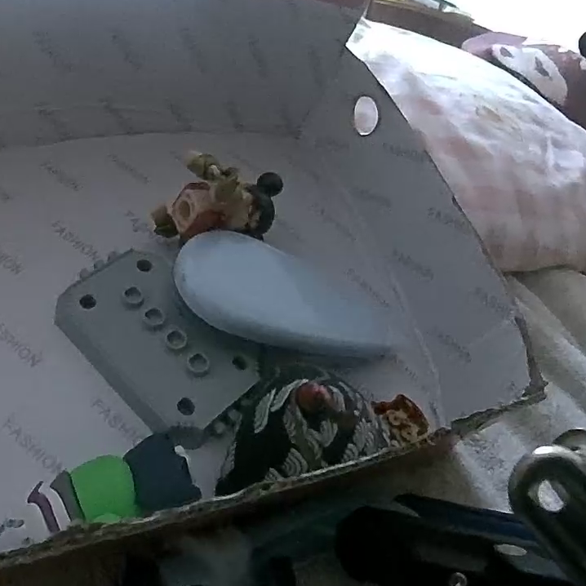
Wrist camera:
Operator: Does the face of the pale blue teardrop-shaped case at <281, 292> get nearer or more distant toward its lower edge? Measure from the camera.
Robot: nearer
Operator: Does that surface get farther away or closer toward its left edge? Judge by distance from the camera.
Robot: closer
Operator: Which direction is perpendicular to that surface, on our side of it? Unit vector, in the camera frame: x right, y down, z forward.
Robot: [0.48, -0.59, -0.65]
